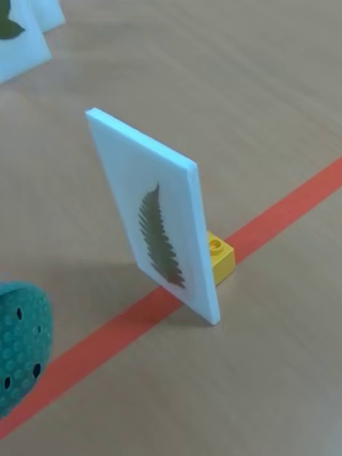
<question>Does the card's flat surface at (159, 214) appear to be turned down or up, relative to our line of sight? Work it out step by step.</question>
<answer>Normal (right, down, forward): [-0.72, 0.57, -0.39]
Result: Down</answer>
